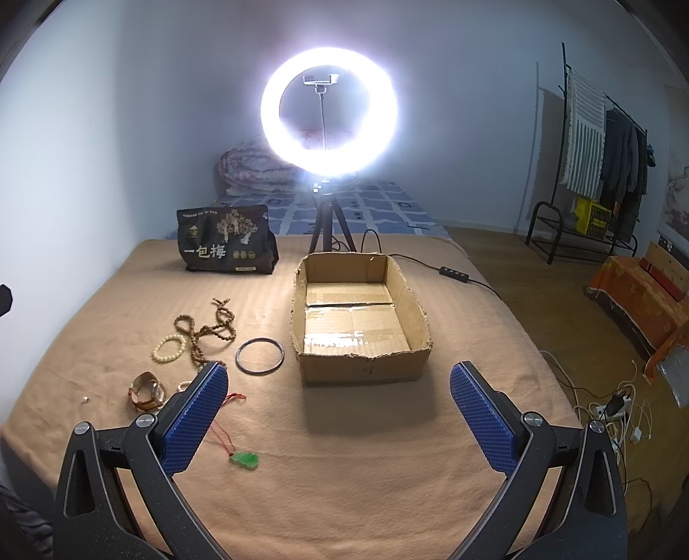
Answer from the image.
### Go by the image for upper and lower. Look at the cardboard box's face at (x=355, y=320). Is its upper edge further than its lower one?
Yes.

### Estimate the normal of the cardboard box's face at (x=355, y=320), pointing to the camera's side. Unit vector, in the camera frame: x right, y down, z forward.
(0.03, -0.85, -0.52)

